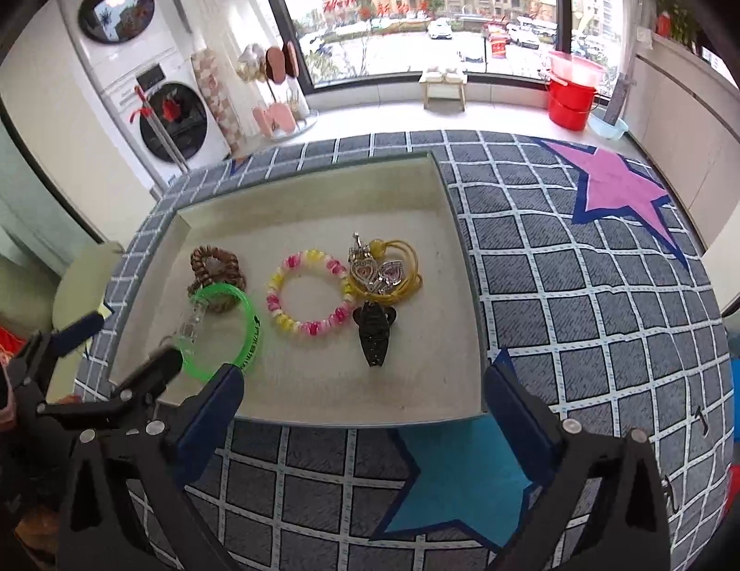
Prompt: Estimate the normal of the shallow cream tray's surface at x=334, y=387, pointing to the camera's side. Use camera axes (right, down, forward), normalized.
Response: x=-0.16, y=-0.53, z=-0.84

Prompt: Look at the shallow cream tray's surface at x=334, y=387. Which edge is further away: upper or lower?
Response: Upper

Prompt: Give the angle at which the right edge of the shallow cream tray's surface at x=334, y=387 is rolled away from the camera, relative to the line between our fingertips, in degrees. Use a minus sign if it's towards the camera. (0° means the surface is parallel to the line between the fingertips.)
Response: -11

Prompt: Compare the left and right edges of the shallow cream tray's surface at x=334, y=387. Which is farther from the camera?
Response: Left

